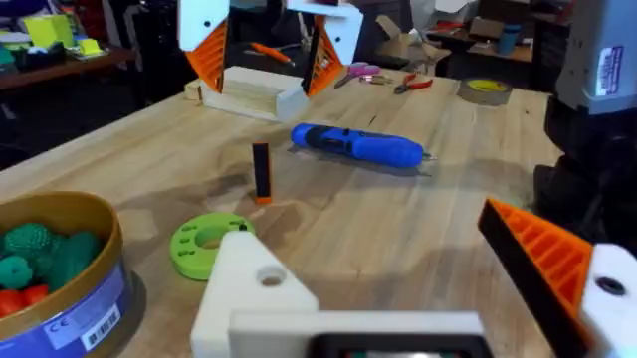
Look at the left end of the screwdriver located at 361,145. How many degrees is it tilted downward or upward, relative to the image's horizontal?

11° upward

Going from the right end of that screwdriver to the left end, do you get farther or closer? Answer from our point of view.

farther

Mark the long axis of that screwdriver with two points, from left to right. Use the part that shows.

291,131 and 434,159

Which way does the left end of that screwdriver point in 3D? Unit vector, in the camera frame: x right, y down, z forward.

(-0.91, -0.22, 0.35)

